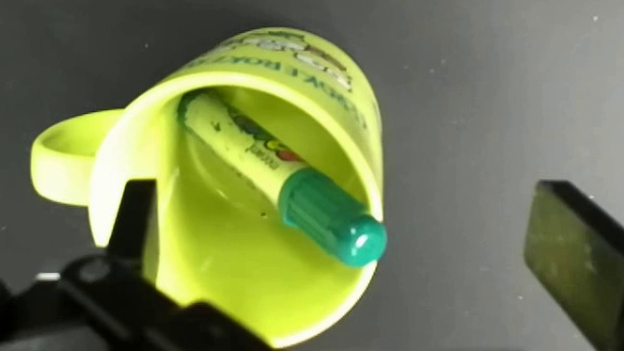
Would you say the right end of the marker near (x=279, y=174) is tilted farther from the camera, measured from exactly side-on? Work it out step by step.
Ends: right (x=378, y=258); left (x=184, y=95)
Axis, left to right (right, down, forward): x=0.52, y=0.40, z=-0.75
Result: No

